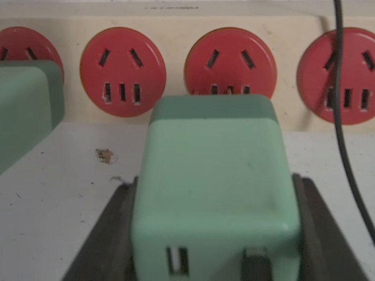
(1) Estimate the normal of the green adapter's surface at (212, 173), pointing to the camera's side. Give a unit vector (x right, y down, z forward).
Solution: (-0.02, -0.74, -0.67)
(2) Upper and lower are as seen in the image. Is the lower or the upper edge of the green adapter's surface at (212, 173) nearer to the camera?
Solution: Lower
